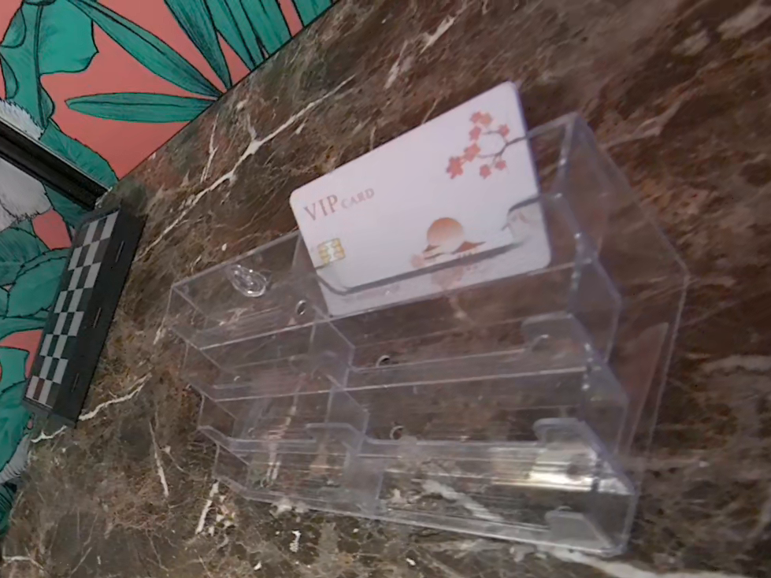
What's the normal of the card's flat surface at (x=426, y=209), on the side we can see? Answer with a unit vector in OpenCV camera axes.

[-0.46, 0.41, -0.79]

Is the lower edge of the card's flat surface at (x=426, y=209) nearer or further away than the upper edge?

further away

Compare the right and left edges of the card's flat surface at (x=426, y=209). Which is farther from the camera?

left

